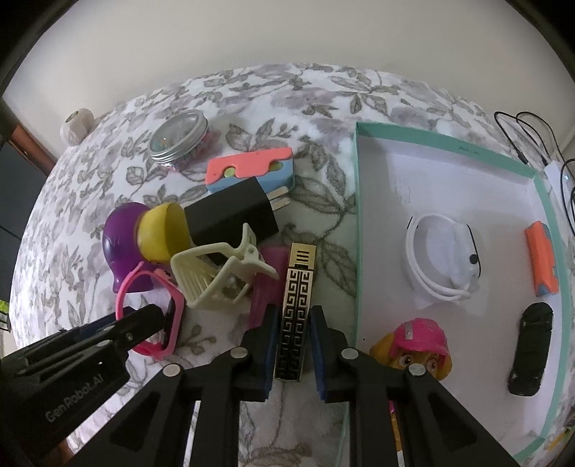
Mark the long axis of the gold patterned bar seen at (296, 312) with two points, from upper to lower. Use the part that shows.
(303, 243) and (287, 380)
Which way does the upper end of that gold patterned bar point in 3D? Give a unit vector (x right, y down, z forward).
x=0.12, y=-0.94, z=0.30
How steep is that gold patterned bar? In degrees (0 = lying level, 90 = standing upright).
5°
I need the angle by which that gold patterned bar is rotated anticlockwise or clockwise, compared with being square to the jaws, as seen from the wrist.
8° clockwise
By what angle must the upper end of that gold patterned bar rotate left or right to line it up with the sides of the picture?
Turn it 7° left
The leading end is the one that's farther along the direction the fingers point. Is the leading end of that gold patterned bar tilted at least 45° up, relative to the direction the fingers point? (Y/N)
Y
